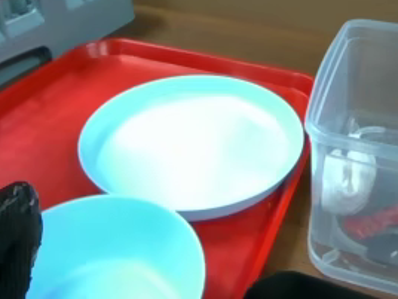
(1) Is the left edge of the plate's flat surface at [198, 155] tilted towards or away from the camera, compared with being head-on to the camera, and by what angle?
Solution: away from the camera by 4 deg
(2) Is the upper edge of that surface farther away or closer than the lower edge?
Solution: farther away
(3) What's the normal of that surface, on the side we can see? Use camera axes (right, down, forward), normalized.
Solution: x=-0.05, y=-0.77, z=-0.63
